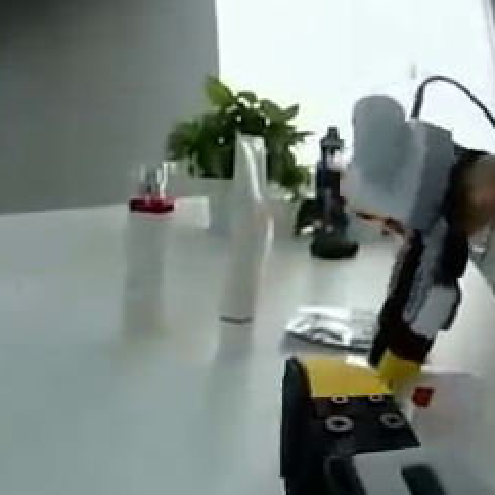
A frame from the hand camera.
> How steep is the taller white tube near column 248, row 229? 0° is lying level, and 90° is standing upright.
87°
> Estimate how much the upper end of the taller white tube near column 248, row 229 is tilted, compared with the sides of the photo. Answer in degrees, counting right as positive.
4
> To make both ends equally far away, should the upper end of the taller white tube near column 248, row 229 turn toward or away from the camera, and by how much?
turn it 5° away from the camera
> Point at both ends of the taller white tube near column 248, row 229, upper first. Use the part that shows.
column 252, row 134 and column 237, row 323
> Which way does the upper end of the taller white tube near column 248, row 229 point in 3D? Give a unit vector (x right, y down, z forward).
[0.08, -0.99, -0.12]
